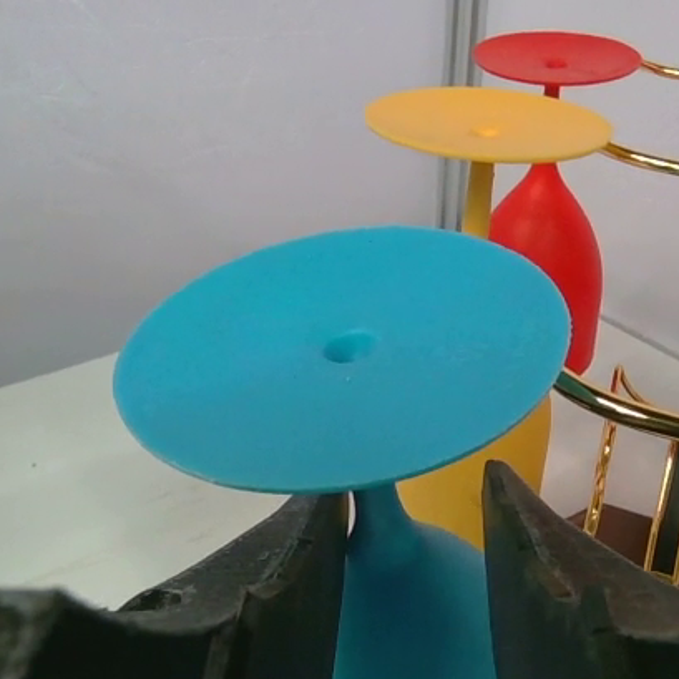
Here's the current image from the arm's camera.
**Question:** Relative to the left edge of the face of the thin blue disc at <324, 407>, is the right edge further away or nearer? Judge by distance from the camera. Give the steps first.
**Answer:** Normal (right, down, forward): x=-0.12, y=-0.78, z=-0.61
Result: nearer

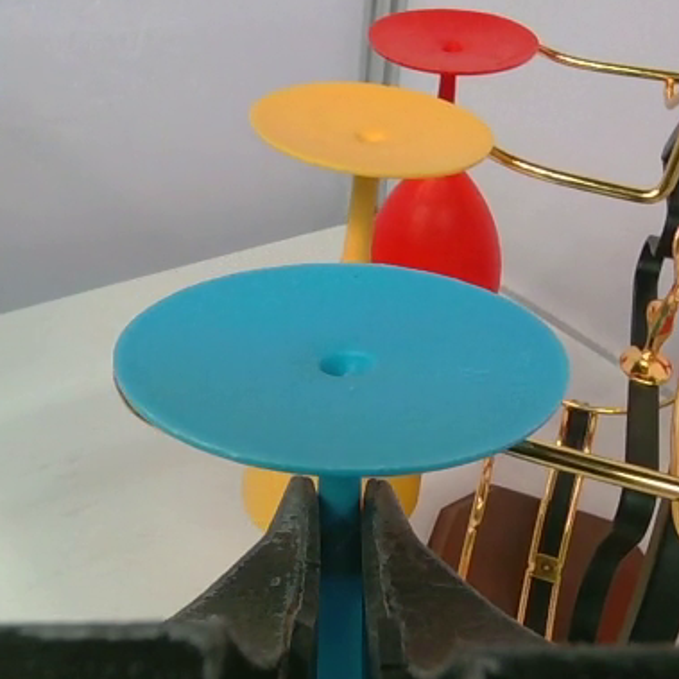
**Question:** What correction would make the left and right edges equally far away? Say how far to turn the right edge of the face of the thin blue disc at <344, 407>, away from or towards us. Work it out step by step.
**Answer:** Normal (right, down, forward): x=0.03, y=-0.86, z=-0.51
Result: turn it towards us by 3 degrees

